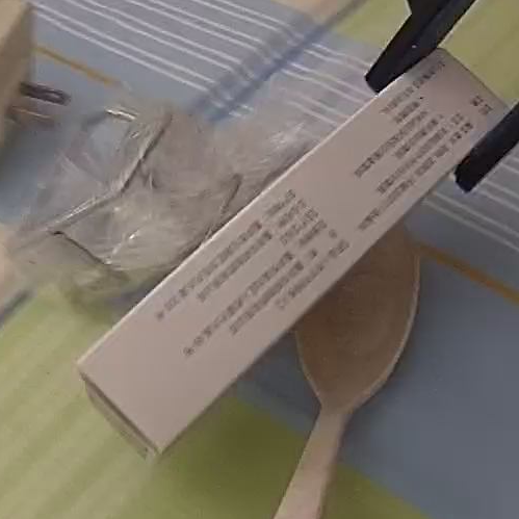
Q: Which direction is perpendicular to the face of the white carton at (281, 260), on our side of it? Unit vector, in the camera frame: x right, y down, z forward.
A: [0.14, -0.27, -0.95]
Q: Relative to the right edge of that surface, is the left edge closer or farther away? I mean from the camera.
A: Closer
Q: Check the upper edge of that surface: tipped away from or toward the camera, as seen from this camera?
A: Away
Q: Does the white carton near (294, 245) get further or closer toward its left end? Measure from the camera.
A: Closer
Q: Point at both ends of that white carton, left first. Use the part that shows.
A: (108, 415) and (483, 81)
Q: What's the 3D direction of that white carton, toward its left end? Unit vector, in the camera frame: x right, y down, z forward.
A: [-0.71, 0.64, -0.28]
